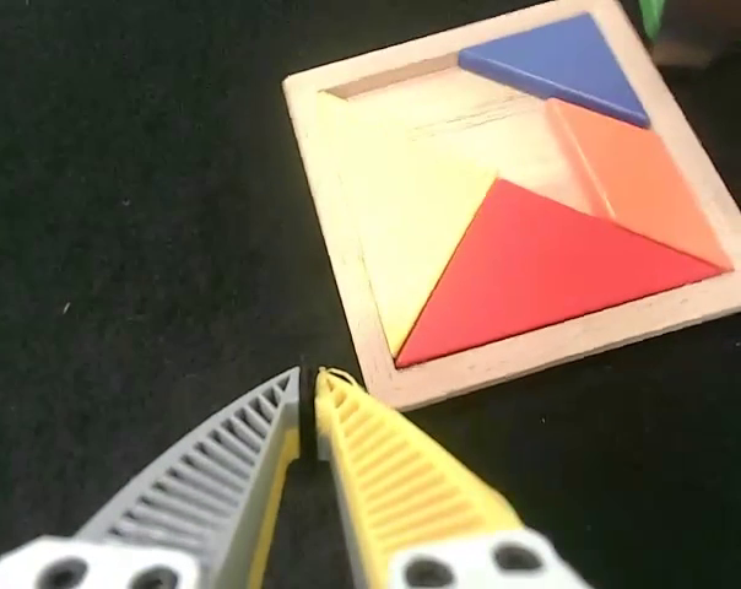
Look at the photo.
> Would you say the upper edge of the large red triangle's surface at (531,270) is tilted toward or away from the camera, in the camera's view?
away from the camera
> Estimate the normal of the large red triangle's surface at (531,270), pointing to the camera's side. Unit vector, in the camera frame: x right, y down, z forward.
(-0.05, -0.30, -0.95)
